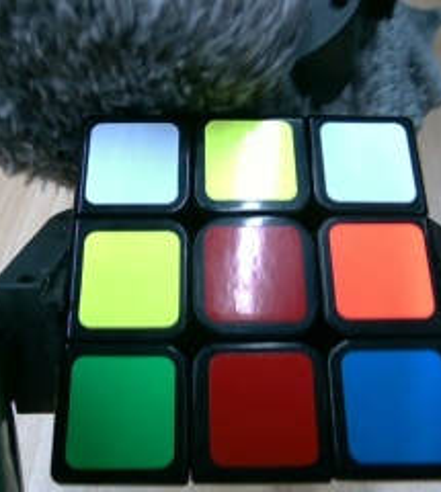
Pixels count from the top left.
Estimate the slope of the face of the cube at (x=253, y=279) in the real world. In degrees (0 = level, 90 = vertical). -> 19°.
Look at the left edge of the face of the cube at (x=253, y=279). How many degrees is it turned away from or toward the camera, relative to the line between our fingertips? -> 1° away.
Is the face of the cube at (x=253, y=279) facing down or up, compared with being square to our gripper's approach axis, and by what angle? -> 34° up.
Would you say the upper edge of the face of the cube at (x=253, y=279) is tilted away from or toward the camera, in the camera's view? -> Away.
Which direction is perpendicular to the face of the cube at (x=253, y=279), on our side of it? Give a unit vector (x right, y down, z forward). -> x=0.02, y=-0.29, z=-0.96
